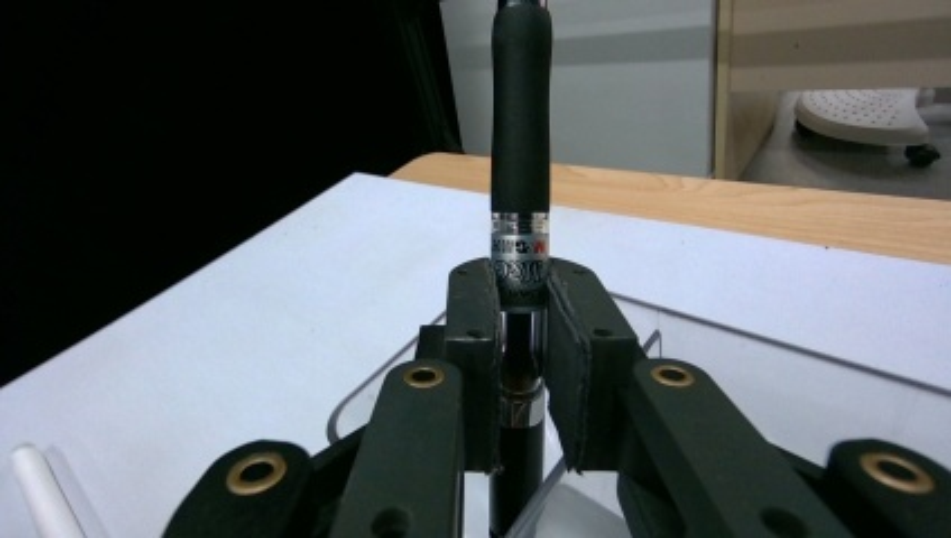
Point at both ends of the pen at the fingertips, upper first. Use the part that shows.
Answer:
(x=521, y=0) and (x=522, y=536)
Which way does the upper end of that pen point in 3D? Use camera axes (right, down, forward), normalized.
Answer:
x=0.00, y=-1.00, z=0.00
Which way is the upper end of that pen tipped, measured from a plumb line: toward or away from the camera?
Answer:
away
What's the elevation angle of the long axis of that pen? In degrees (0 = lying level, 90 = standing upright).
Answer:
53 degrees
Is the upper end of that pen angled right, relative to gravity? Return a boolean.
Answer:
true
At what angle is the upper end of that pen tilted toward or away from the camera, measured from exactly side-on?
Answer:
0 degrees
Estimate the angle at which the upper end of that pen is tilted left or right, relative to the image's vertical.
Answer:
0 degrees
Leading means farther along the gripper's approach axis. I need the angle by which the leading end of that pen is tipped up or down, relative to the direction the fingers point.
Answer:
72 degrees up
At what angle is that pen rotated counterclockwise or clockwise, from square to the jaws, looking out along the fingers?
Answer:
0 degrees
